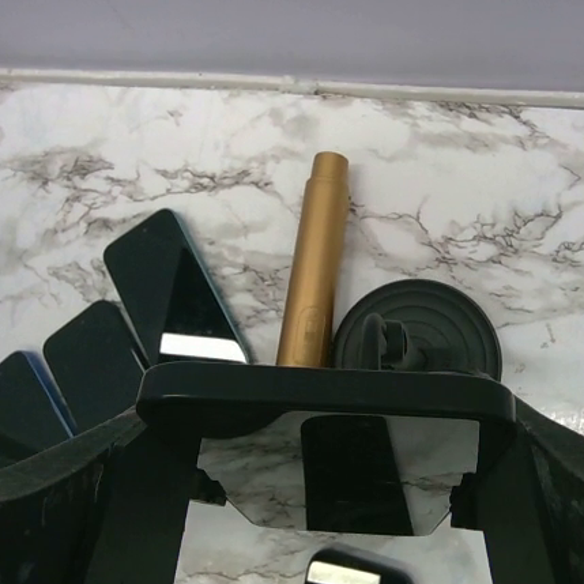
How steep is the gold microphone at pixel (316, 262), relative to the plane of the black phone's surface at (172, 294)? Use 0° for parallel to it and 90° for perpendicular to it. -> 4°.
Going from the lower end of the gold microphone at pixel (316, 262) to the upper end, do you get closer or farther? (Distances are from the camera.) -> Farther.
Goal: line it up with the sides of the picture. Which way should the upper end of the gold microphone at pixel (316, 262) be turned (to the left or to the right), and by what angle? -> Turn it left by 10°.
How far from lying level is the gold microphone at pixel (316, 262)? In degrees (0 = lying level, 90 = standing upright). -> 3°.
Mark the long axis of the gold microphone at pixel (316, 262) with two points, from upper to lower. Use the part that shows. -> (334, 152) and (298, 368)
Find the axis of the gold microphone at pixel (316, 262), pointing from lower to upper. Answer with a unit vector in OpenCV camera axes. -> [0.17, -0.97, 0.20]
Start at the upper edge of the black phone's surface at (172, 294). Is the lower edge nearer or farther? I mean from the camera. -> Nearer.
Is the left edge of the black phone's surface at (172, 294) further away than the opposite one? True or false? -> True.
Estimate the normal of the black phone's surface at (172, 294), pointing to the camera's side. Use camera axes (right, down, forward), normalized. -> [-0.34, -0.17, -0.92]
